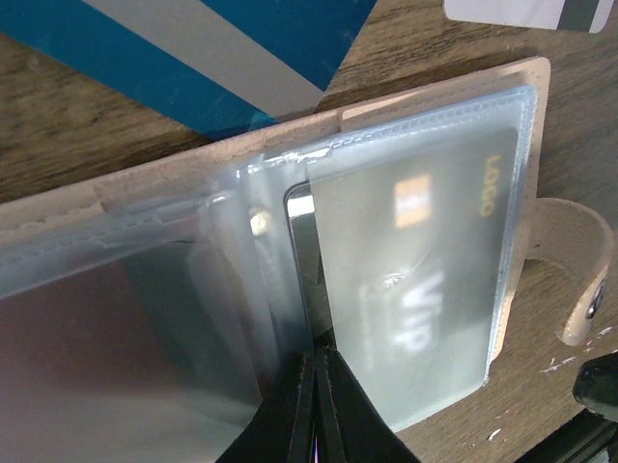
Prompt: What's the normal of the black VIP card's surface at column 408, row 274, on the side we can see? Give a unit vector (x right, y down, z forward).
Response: (0.41, 0.39, -0.82)

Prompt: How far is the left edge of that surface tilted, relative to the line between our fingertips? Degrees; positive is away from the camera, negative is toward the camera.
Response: -25

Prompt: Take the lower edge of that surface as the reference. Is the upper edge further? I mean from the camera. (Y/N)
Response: N

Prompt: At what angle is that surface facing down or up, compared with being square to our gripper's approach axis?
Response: down by 2°

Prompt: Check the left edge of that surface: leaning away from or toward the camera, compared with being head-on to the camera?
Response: toward

